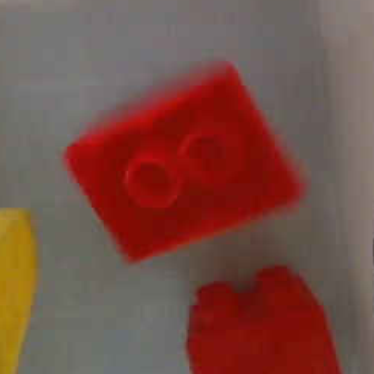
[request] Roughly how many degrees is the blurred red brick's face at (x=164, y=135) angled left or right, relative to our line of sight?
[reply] left by 6°
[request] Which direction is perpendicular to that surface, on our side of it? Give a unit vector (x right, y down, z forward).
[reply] (-0.07, 0.06, -1.00)
